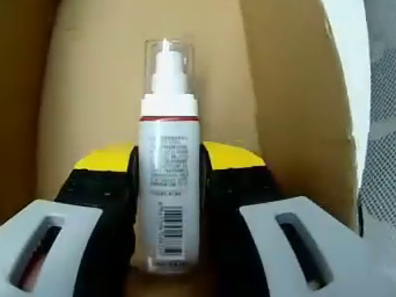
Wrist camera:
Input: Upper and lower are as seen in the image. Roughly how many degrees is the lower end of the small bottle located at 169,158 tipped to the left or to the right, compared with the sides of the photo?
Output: 1 degree to the right
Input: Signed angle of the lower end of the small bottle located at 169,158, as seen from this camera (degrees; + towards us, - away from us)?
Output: 5
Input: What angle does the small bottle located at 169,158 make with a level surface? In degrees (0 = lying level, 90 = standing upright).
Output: 6 degrees
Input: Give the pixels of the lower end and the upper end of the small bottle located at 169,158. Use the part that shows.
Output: 171,273 and 168,40
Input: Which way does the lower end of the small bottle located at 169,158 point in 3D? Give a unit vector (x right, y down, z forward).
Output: x=0.05, y=0.99, z=-0.11
